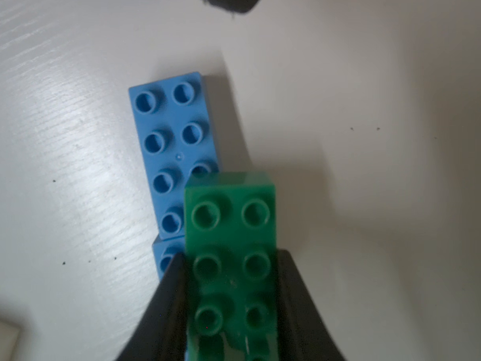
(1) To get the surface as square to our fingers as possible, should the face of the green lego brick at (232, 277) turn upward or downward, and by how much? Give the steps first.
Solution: Normal (right, down, forward): x=0.07, y=0.19, z=-0.98
Fingers: x=-0.05, y=-0.62, z=0.78
Result: turn it 27 deg downward
